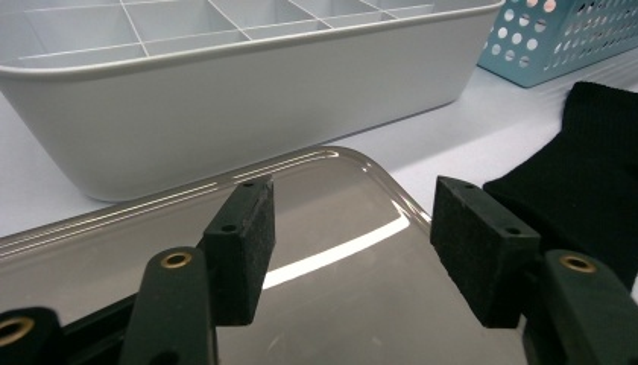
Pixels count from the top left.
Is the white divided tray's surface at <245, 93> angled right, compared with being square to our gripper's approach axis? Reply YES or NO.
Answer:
YES
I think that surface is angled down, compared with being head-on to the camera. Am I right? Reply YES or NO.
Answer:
YES
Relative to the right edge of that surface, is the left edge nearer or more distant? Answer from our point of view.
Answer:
nearer
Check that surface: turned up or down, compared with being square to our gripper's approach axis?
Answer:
down
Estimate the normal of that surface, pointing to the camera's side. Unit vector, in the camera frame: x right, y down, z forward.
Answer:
[0.49, 0.67, -0.56]
